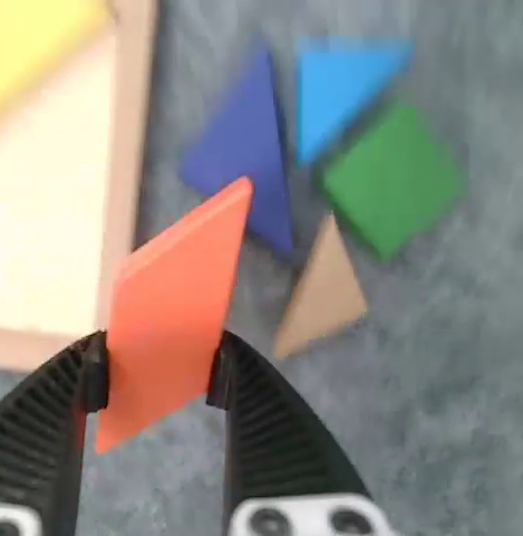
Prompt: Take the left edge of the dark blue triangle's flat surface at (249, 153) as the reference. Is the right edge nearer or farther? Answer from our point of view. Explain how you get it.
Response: Normal (right, down, forward): (0.20, 0.15, -0.97)
Result: farther

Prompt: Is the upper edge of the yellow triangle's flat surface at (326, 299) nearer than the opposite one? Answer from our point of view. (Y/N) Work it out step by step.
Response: Normal (right, down, forward): (0.24, 0.15, -0.96)
Result: Y

